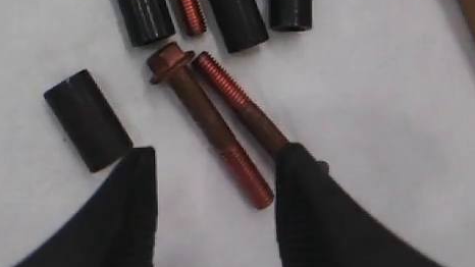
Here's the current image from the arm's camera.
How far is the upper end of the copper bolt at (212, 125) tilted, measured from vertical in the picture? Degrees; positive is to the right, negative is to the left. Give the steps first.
Ends: upper (160, 49); lower (268, 205)
Result: -35
